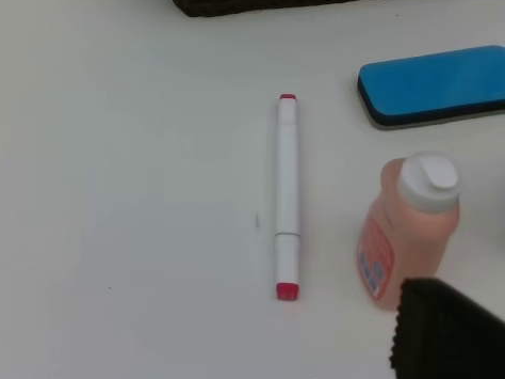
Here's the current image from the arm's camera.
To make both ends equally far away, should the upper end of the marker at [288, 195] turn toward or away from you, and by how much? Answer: turn it 36° toward me
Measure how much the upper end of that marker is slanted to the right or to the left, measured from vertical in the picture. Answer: 0°
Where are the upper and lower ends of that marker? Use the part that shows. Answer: [288, 94] and [287, 300]
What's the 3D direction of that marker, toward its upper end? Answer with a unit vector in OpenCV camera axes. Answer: [0.04, -0.81, 0.59]
